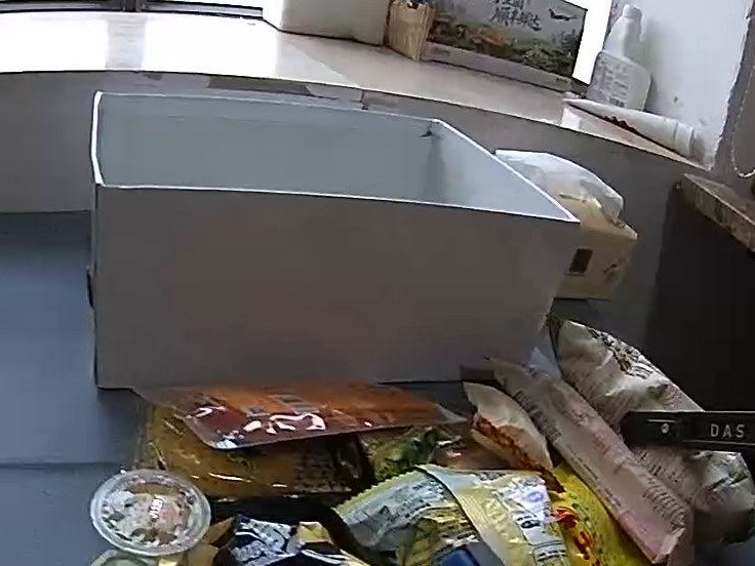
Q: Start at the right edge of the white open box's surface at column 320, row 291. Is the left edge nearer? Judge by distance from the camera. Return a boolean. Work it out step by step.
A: Normal (right, down, forward): x=0.36, y=0.51, z=-0.78
Result: true
